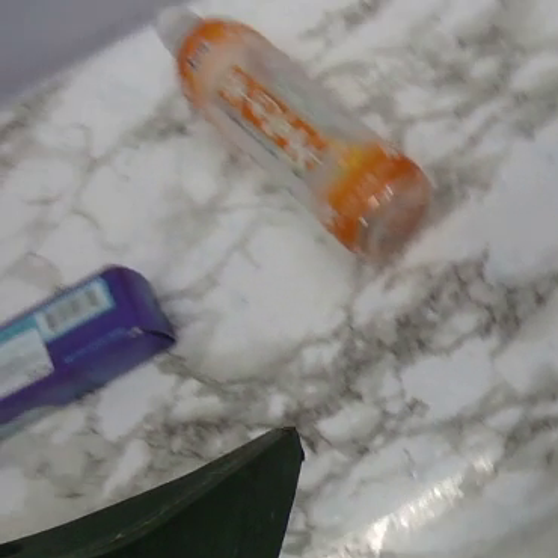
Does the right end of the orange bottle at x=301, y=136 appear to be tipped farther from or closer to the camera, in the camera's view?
closer to the camera
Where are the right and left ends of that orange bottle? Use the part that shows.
x=414, y=234 and x=160, y=14
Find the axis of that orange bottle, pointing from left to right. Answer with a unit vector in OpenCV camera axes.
[0.62, 0.61, -0.50]
